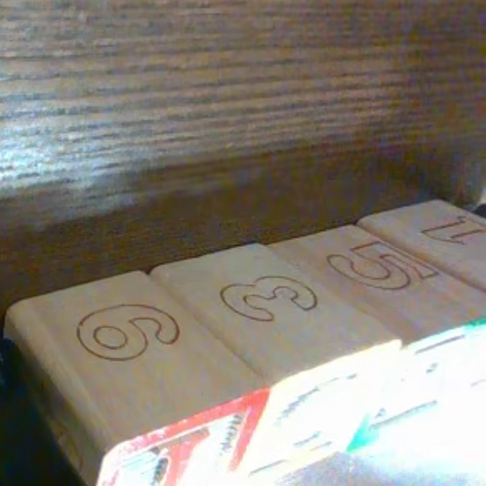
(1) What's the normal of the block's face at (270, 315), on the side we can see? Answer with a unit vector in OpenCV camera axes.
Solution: [0.32, -0.77, -0.55]
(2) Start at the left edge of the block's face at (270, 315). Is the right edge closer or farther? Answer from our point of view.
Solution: farther
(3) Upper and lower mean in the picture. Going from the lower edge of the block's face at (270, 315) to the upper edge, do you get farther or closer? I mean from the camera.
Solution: farther
